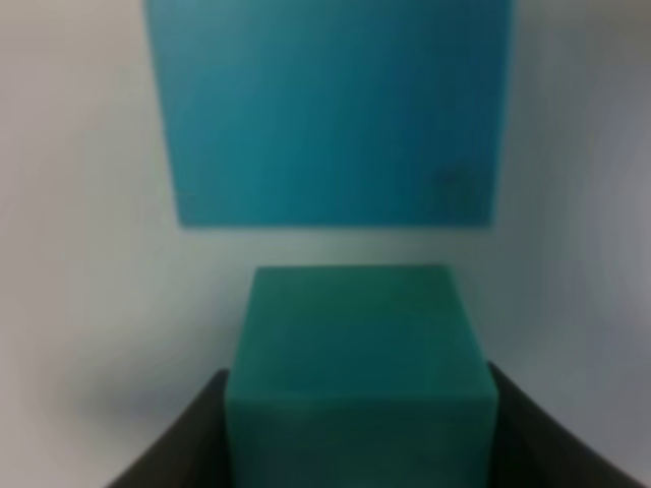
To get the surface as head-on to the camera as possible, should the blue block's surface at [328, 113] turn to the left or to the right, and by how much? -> turn it 3° to the left
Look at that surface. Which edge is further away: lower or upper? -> the lower edge
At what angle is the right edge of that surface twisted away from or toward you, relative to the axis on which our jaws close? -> 3° away from me
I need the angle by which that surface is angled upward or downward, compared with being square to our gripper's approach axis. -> 0°
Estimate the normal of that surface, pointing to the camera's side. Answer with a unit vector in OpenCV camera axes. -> [0.05, 0.38, -0.92]
